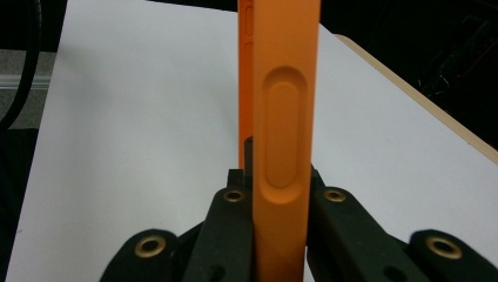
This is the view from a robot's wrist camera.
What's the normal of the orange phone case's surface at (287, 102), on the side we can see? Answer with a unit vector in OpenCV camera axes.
[0.03, 0.28, -0.96]
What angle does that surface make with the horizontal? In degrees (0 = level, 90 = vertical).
63°
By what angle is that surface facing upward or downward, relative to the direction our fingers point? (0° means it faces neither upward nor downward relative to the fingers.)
2° upward
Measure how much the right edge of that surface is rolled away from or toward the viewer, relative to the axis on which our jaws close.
2° away from the viewer
